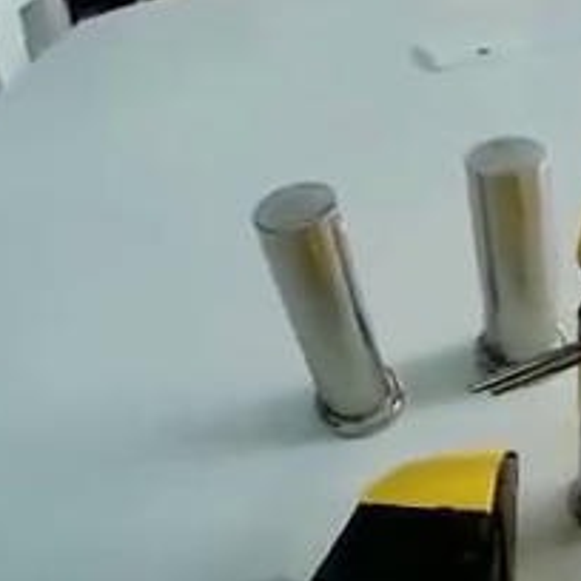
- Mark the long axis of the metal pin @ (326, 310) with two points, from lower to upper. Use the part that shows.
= (372, 431) and (288, 186)
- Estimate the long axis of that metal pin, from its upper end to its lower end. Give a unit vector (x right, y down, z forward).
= x=0.28, y=0.76, z=0.58
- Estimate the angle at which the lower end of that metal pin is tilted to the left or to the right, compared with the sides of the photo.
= 19 degrees to the right
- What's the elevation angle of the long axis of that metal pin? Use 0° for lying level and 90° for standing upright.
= 89 degrees
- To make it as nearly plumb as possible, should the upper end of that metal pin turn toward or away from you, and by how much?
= turn it 1 degree toward me
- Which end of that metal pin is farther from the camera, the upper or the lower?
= the lower end
